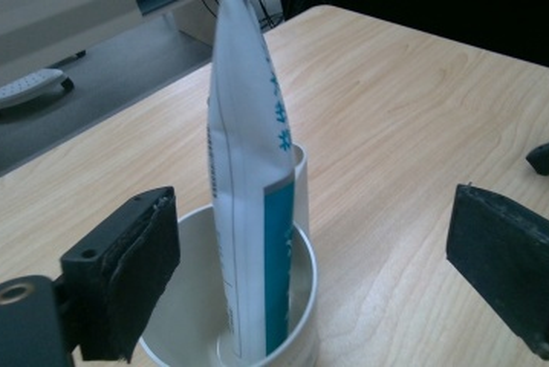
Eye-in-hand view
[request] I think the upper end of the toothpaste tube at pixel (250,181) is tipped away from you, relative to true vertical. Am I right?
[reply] Yes.
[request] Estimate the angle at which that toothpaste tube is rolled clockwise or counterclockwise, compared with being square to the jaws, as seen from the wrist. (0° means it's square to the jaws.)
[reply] CCW by 3 deg.
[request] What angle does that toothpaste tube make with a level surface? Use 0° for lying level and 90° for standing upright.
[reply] 63 deg.
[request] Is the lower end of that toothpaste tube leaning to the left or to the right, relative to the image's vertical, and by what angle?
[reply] Right by 5 deg.
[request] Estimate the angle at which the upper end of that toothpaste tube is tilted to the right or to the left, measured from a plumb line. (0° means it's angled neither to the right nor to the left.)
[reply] Right by 12 deg.
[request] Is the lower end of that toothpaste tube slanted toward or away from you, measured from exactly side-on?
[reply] Away.
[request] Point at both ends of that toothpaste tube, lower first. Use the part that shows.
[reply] (265,360) and (235,0)
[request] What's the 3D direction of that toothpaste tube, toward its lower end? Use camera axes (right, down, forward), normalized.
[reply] [0.05, 0.92, 0.39]
